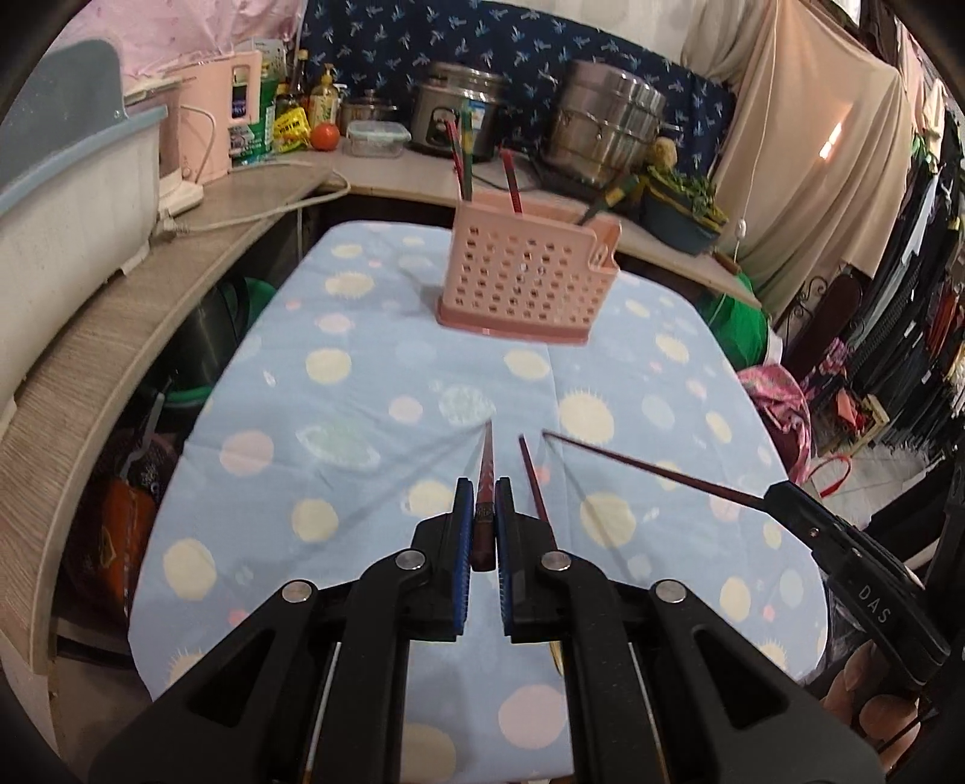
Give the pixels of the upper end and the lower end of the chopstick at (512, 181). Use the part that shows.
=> (505, 148) and (518, 214)
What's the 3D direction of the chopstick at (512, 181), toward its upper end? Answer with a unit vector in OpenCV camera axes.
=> x=-0.21, y=-0.41, z=-0.89
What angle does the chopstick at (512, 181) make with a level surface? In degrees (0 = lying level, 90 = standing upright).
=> 60°
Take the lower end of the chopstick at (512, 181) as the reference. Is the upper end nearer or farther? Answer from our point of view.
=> nearer
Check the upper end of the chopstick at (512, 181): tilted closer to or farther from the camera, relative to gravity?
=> closer to the camera
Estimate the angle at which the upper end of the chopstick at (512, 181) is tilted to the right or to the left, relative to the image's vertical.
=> to the left by 12°
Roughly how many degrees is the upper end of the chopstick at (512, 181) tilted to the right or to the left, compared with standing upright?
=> to the left by 23°
